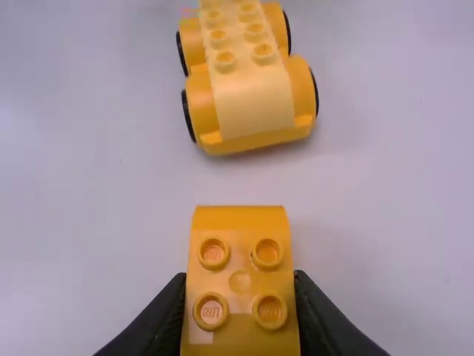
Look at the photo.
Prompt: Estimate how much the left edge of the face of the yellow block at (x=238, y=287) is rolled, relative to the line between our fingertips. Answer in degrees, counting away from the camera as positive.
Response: 0

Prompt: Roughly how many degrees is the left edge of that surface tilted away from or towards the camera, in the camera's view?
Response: 1 degree away

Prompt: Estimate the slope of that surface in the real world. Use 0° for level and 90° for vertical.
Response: 7 degrees

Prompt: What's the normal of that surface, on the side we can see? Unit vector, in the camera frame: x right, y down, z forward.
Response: (-0.01, -0.44, -0.90)

